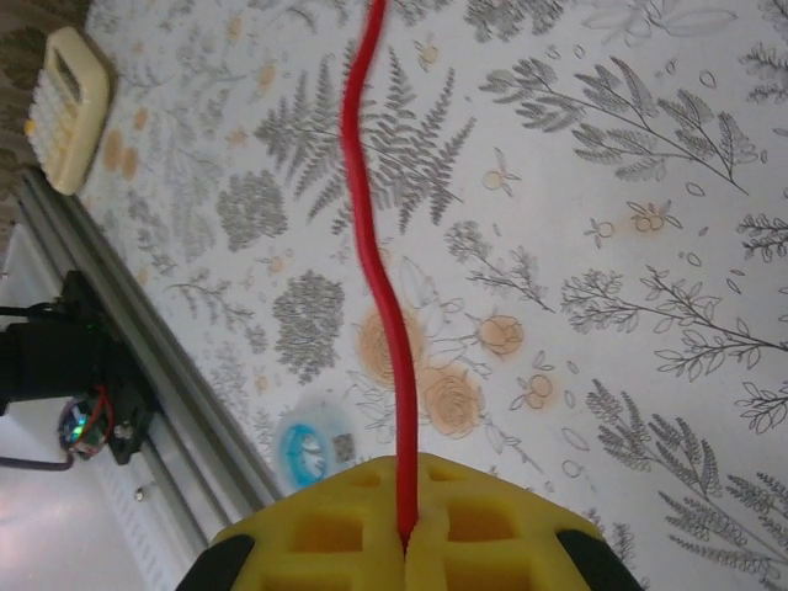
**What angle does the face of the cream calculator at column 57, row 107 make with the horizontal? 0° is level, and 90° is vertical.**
2°.

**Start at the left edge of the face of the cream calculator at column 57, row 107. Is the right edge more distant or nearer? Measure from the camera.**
Nearer.

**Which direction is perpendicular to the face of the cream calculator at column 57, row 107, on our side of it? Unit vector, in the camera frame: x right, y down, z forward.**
[-0.58, -0.05, -0.82]

